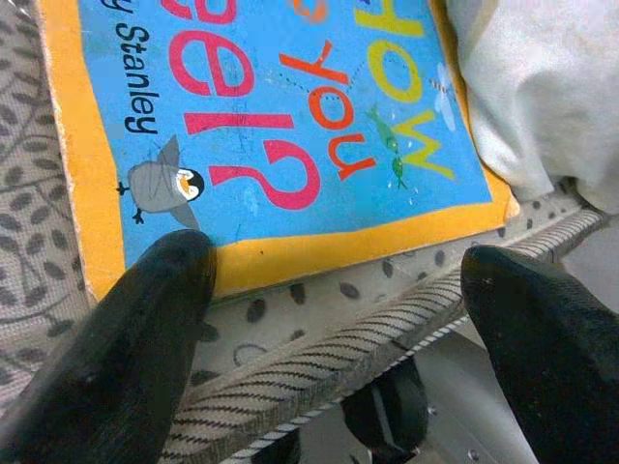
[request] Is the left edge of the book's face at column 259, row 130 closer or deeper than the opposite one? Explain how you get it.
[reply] Normal (right, down, forward): x=0.48, y=-0.20, z=-0.85
Result: Closer
